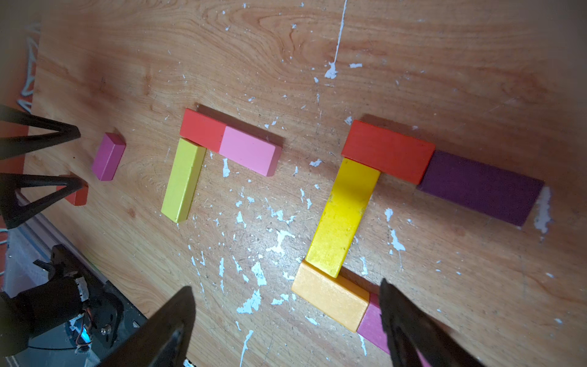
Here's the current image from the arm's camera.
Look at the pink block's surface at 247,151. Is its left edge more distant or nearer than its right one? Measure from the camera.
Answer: more distant
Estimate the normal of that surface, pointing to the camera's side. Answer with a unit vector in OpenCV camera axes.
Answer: x=-0.36, y=0.06, z=-0.93
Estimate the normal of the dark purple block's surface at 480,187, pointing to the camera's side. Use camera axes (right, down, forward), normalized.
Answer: x=-0.35, y=0.07, z=-0.94
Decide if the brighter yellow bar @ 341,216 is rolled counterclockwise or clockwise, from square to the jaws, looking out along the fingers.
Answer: clockwise
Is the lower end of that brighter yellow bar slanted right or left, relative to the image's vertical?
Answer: left
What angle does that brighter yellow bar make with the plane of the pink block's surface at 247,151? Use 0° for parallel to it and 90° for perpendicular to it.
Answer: 2°
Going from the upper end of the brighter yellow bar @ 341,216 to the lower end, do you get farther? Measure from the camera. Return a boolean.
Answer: true
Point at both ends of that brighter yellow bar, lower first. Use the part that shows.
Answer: 322,271 and 360,163
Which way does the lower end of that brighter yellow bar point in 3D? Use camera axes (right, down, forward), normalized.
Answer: x=-0.32, y=0.94, z=0.15
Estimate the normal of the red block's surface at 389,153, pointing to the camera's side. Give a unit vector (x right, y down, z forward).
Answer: x=-0.35, y=0.03, z=-0.94
